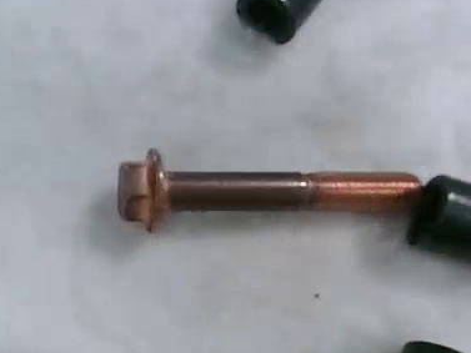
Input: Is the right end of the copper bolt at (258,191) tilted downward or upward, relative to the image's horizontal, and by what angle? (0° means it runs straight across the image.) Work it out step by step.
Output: Ends: right (421,190); left (118,193)
Result: 0 degrees
